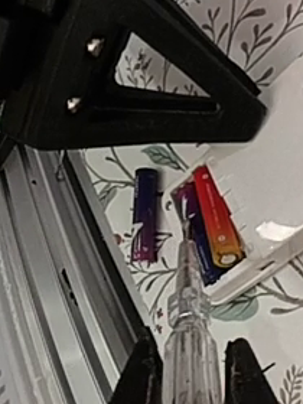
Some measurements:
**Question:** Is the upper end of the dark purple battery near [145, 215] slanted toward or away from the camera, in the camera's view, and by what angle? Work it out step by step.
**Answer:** Ends: upper [147, 169]; lower [144, 262]
Axis, lower to upper (right, down, forward): (0.03, -0.97, 0.23)
Result: Away by 12 degrees

